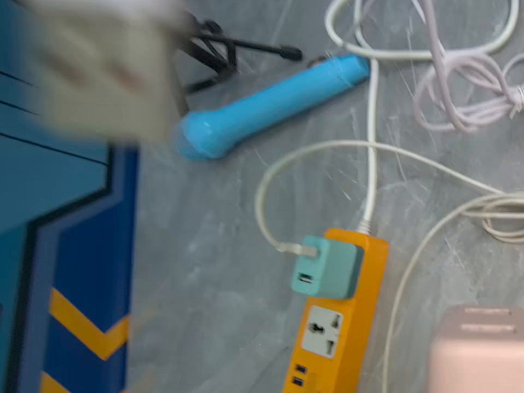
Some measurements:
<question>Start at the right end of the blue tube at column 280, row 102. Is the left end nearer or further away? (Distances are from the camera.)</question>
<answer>further away</answer>
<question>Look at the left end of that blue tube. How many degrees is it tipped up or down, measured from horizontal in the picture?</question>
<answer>down by 25°</answer>
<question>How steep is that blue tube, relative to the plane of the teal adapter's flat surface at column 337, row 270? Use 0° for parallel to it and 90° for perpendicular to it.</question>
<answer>63°</answer>
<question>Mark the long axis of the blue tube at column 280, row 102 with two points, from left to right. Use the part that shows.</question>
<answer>column 177, row 150 and column 367, row 61</answer>
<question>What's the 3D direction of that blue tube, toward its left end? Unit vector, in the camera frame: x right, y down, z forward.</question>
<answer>x=-0.70, y=0.33, z=0.64</answer>
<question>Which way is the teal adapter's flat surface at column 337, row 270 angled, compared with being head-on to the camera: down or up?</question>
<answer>down</answer>
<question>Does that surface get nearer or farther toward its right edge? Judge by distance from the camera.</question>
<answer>farther</answer>
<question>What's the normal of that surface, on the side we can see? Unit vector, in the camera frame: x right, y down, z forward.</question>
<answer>x=0.59, y=0.10, z=-0.80</answer>
